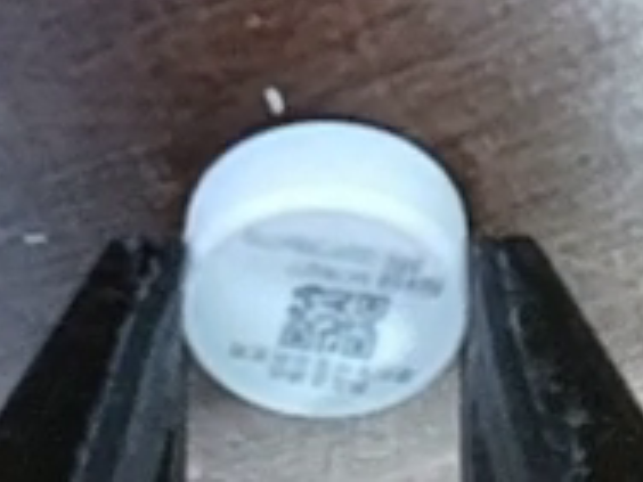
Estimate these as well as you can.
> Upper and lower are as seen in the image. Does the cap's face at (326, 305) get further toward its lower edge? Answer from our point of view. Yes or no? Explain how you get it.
Normal (right, down, forward): (-0.03, 0.52, -0.85)
Result: yes
